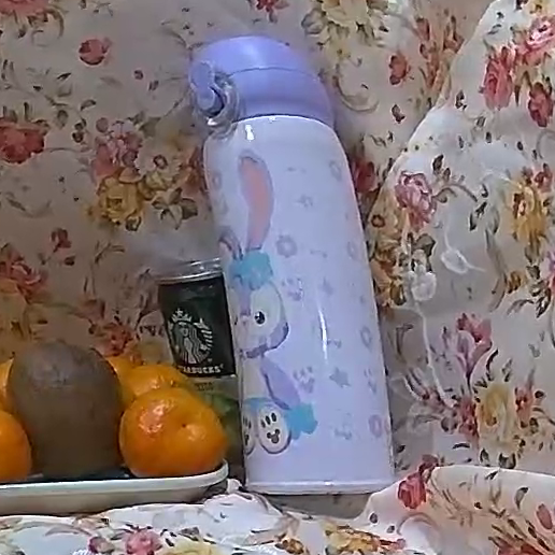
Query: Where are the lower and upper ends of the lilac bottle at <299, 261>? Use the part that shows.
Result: <328, 493> and <240, 36>
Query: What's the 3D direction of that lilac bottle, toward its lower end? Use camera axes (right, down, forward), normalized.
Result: [0.13, 0.97, -0.22]
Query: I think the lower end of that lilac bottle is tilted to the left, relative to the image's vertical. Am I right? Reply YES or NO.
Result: NO
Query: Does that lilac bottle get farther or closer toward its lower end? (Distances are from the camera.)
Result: closer
